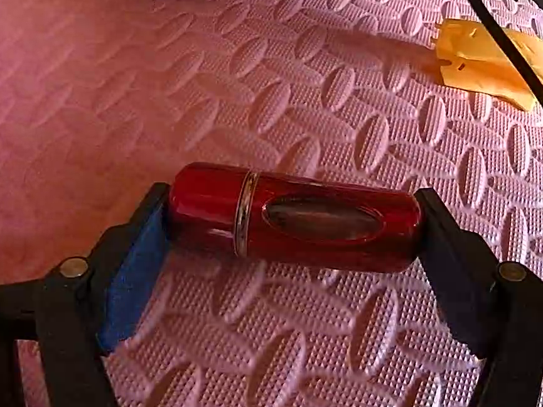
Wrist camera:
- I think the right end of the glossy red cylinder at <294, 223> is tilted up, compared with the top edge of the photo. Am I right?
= no
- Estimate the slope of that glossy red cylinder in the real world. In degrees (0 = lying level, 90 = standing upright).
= 2°
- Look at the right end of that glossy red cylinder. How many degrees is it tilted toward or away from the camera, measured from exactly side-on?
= toward by 2°
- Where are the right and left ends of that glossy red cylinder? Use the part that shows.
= <420, 239> and <169, 197>
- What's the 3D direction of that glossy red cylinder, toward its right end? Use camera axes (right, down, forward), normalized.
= (0.98, 0.18, -0.10)
